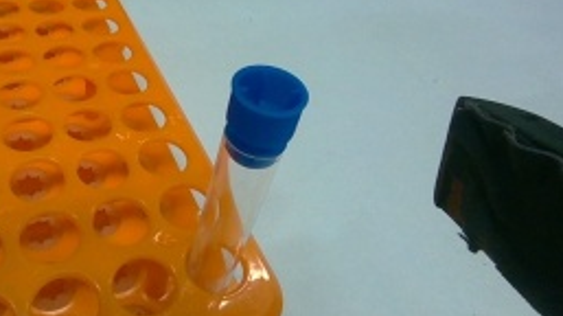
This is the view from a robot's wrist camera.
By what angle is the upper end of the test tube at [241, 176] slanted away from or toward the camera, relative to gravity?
2° toward the camera

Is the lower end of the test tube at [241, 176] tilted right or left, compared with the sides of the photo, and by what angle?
18° left

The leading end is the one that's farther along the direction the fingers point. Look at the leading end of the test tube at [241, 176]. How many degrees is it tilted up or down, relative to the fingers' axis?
67° down

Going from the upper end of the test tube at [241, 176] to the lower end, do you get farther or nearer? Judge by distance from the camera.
farther

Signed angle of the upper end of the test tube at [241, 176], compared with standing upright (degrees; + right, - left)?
-2

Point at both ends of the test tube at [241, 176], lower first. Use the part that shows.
[205, 290] and [276, 67]

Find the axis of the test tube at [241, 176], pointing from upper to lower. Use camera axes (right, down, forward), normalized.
(-0.26, 0.67, 0.69)

